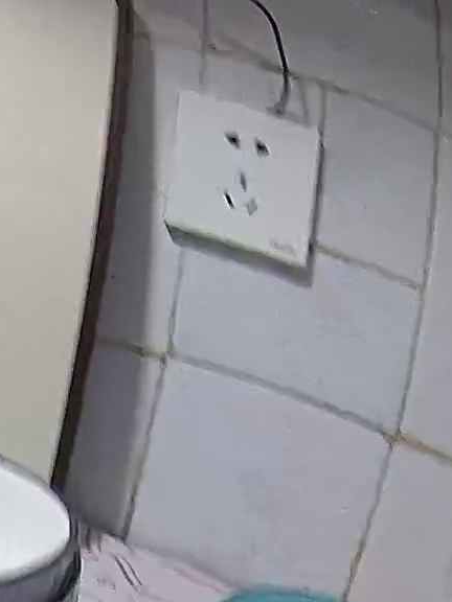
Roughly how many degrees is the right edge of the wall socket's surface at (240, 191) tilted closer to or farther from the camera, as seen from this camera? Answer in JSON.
{"direction": "farther", "degrees": 7}
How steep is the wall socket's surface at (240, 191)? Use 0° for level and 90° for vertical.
88°.
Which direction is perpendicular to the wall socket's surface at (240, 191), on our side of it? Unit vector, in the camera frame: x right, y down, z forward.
[0.09, -0.06, -0.99]
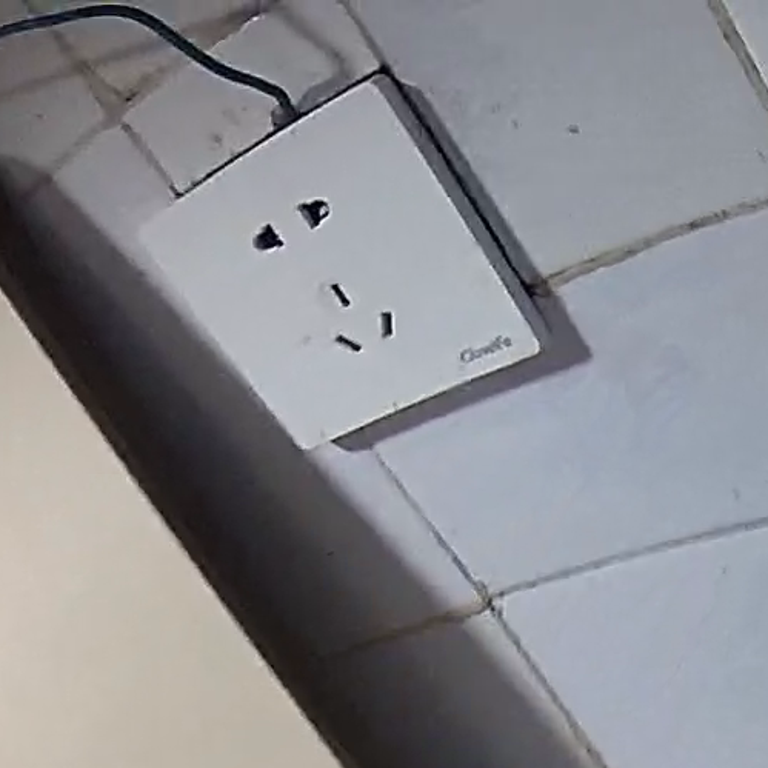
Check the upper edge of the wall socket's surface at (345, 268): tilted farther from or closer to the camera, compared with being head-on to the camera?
Closer.
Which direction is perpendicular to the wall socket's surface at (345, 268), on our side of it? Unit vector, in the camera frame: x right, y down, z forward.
[-0.39, 0.49, -0.78]
